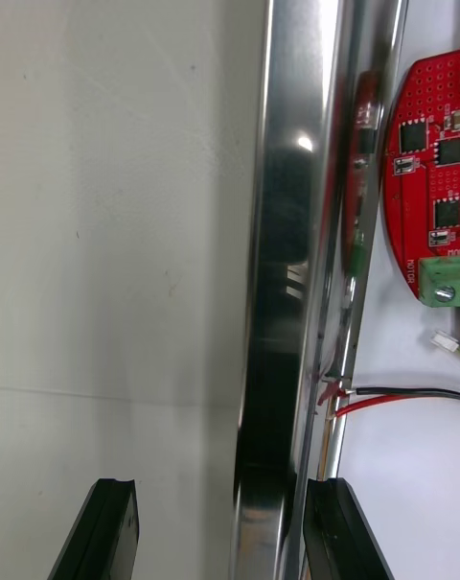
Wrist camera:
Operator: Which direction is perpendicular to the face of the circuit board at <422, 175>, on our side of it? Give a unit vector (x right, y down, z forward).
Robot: (-0.22, 0.27, -0.94)
